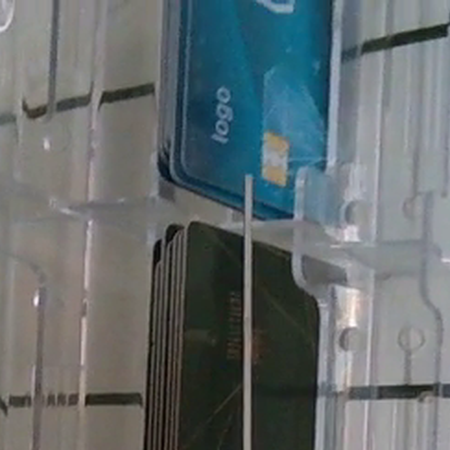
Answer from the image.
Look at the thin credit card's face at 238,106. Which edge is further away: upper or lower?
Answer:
Upper.
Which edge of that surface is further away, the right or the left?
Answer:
Right.
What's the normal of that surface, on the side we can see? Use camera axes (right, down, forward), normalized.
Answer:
x=0.64, y=-0.18, z=-0.75
